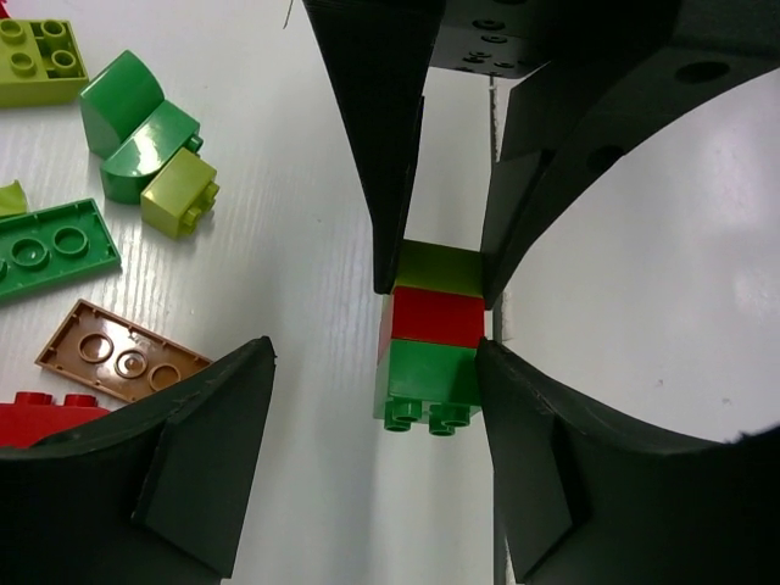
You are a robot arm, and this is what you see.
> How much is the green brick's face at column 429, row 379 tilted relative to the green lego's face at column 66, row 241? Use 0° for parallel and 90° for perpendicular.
21°
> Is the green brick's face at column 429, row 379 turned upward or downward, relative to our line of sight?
upward
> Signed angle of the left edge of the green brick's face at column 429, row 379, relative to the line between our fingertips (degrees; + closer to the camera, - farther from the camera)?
10
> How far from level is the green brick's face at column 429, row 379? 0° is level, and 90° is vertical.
18°
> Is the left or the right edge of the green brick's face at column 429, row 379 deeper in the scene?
the right edge
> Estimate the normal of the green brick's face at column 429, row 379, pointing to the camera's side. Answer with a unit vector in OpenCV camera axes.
(0.16, -0.41, -0.90)
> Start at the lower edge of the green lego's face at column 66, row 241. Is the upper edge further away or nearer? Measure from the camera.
further away
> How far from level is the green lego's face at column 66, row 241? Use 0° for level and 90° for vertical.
3°
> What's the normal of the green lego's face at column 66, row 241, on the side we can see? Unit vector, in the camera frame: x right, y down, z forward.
(0.45, -0.20, -0.87)
